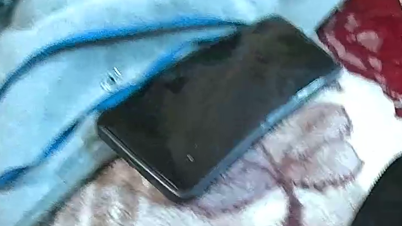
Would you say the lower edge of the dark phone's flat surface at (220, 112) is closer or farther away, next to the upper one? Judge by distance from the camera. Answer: Closer
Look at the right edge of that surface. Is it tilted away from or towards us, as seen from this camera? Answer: Away
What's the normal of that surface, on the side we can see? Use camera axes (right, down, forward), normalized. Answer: (0.15, -0.66, -0.74)
